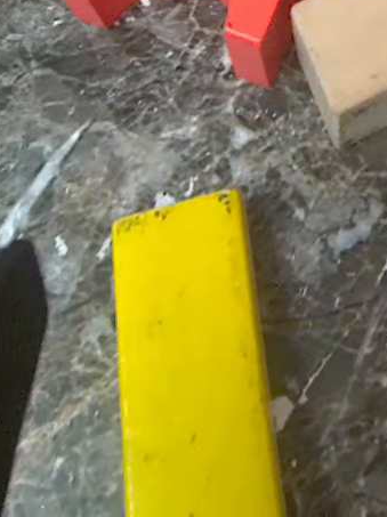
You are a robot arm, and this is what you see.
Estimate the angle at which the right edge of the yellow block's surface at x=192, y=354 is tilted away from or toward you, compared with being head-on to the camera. 10° toward me
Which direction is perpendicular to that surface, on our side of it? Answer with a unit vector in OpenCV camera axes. [-0.18, -0.16, -0.97]
